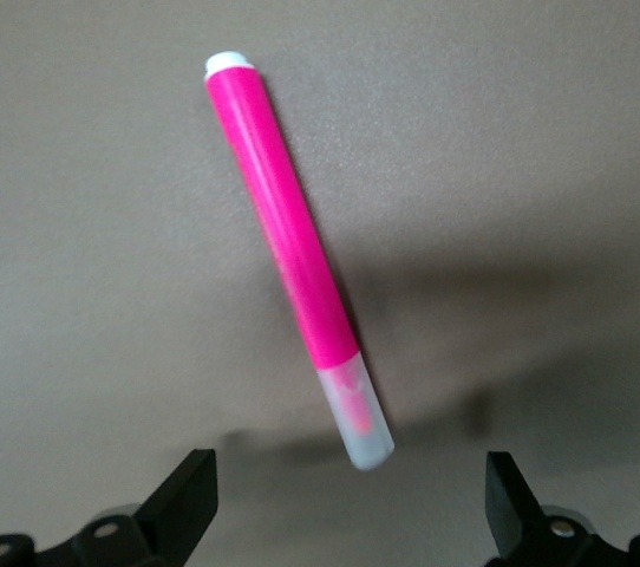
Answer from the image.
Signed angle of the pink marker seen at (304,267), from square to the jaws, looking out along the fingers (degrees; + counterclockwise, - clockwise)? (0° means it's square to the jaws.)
17

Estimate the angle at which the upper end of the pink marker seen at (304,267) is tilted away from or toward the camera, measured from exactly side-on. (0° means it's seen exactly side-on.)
Toward the camera by 4°

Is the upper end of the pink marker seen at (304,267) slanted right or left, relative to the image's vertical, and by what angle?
Left by 20°

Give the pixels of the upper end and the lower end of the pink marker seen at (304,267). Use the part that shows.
(226,51) and (376,465)

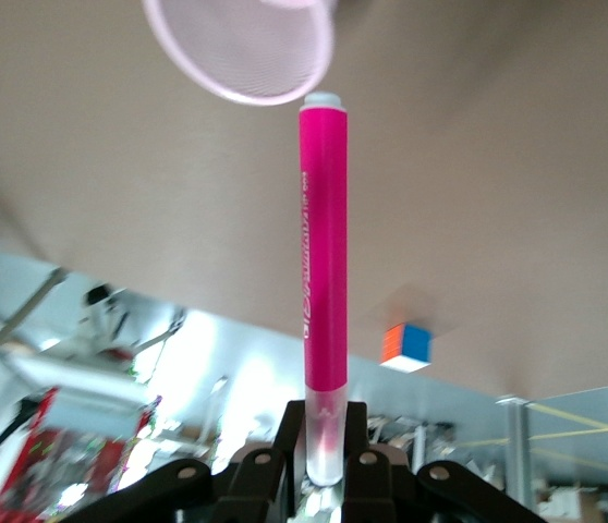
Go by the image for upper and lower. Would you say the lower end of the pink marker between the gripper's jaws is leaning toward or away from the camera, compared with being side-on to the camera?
Away from the camera

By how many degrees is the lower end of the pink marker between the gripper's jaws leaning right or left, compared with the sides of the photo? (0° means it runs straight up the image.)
Right by 1°

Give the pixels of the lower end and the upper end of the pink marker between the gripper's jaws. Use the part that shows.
(327,486) and (323,92)

